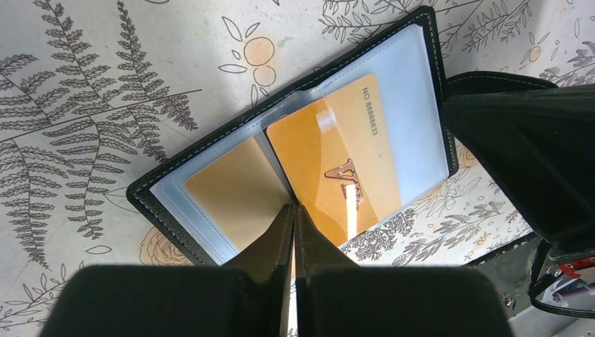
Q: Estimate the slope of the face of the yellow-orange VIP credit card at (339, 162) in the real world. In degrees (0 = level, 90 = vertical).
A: 2 degrees.
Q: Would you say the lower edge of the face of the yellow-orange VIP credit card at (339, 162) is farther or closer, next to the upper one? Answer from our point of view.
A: Farther.
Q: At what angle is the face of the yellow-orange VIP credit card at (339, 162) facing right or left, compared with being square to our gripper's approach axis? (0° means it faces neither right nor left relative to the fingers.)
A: 23 degrees right.
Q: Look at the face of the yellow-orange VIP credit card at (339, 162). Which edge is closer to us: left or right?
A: The left edge.
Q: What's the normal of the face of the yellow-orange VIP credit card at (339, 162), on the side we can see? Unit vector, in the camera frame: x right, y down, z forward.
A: [0.35, 0.38, -0.86]
